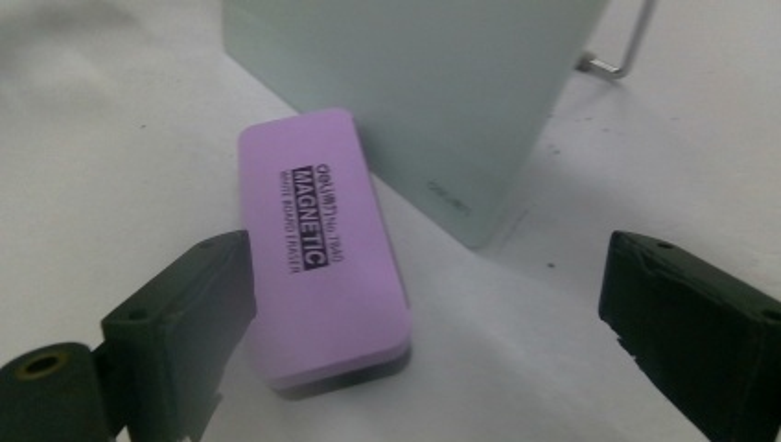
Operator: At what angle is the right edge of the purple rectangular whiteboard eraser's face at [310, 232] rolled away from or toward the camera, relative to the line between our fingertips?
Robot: 4° toward
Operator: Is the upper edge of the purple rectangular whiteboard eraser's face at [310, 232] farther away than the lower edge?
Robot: yep
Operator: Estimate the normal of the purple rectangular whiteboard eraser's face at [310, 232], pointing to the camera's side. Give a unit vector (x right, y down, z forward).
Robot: [-0.06, -0.56, -0.82]
